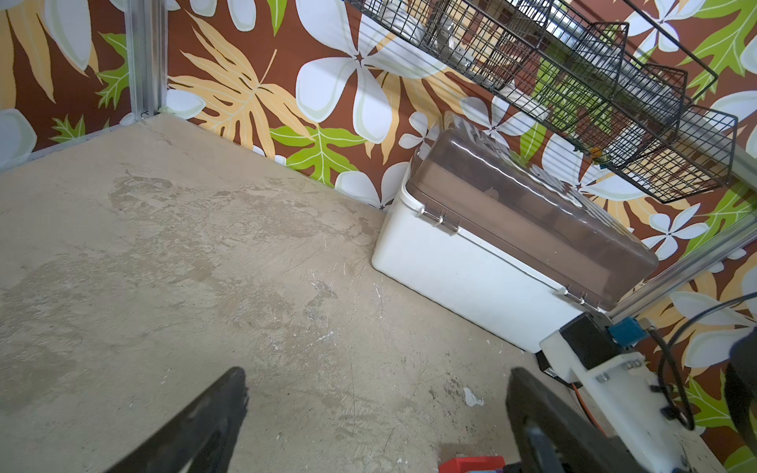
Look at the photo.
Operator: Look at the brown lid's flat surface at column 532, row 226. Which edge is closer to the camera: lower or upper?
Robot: The upper edge
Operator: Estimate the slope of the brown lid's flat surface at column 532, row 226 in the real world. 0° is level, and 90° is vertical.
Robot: 85°
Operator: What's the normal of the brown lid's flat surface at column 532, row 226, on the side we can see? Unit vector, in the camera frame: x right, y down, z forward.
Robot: [-0.17, 0.45, -0.88]
